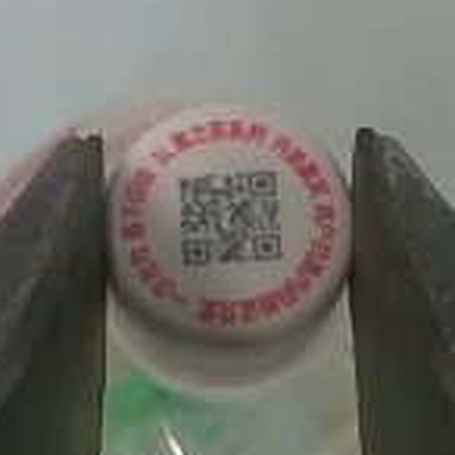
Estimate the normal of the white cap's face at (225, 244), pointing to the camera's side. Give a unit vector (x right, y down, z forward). [0.09, -0.26, -0.96]
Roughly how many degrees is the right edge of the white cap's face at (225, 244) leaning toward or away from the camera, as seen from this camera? 5° away
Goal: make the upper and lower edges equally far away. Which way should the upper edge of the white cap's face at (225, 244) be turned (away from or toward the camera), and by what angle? turn it 14° toward the camera
